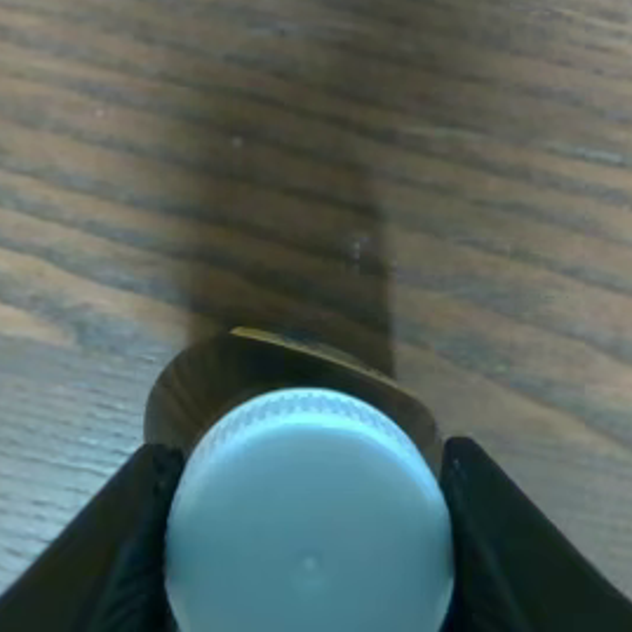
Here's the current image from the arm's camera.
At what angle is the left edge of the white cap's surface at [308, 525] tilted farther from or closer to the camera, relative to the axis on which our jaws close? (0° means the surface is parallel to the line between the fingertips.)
2° closer.
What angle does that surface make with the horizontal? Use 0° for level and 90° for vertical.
1°.
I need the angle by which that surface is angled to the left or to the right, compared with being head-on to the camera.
3° right.
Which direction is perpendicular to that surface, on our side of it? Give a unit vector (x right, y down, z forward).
(0.07, 0.02, -1.00)
